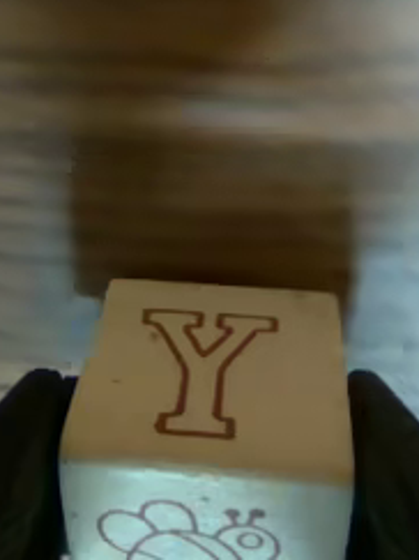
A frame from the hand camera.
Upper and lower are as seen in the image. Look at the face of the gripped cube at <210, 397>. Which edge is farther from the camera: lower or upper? upper
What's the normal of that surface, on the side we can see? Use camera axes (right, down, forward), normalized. x=0.03, y=-0.79, z=-0.62
